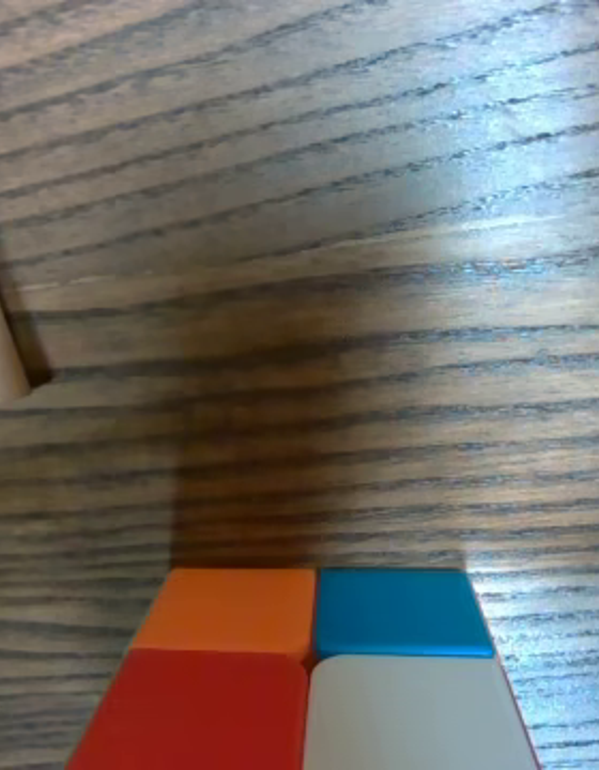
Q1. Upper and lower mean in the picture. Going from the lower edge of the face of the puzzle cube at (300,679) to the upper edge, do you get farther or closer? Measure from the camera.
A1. Farther.

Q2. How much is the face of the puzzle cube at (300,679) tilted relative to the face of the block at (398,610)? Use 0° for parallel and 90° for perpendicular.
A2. 1°.

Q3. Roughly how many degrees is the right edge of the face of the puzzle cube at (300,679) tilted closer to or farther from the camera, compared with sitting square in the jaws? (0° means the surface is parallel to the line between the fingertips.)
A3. 1° closer.

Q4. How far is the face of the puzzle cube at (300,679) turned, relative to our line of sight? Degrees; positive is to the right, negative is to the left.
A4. -2

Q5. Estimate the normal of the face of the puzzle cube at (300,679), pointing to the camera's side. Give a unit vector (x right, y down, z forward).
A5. (-0.01, -0.98, -0.19)

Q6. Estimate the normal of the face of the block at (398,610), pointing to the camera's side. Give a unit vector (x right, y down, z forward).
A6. (0.00, -0.98, -0.18)

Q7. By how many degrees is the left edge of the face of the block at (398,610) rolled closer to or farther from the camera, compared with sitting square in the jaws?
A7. 1° farther.

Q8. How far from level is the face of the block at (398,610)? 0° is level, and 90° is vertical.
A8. 90°.

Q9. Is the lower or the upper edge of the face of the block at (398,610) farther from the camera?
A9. Upper.

